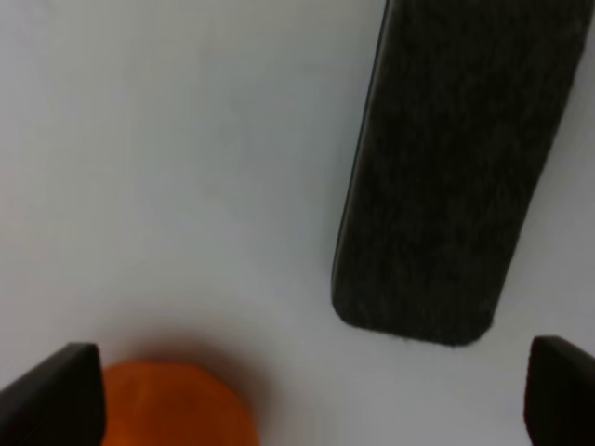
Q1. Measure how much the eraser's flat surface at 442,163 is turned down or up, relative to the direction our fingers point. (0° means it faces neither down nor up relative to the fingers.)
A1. 1° down

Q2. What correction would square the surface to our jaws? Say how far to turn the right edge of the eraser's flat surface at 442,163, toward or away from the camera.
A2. Turn it 4° away from the camera

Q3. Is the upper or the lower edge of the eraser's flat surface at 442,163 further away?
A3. Lower

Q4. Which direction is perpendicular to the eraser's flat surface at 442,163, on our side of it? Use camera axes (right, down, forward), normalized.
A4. x=-0.04, y=0.40, z=-0.91

